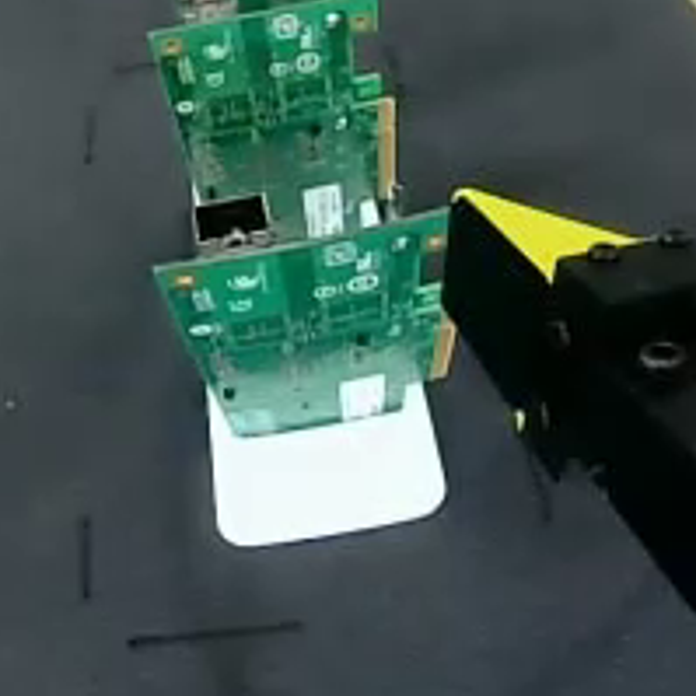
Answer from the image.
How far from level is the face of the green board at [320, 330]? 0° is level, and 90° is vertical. 89 degrees
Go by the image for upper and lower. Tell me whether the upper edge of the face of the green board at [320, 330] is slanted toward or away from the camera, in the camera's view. toward
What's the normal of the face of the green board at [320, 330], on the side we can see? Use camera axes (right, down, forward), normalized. (0.19, 0.89, -0.42)
